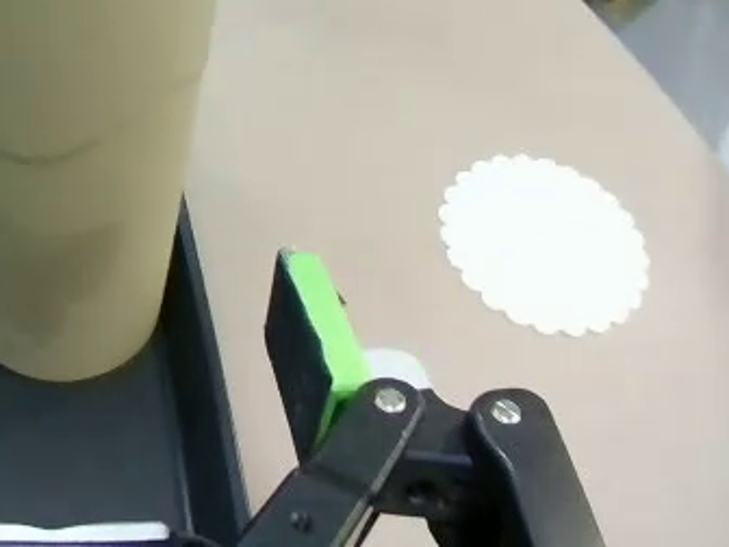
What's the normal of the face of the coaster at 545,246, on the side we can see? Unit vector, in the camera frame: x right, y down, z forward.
(0.23, -0.63, -0.74)

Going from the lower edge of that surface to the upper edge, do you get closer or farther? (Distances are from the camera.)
farther

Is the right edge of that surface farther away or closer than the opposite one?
farther away

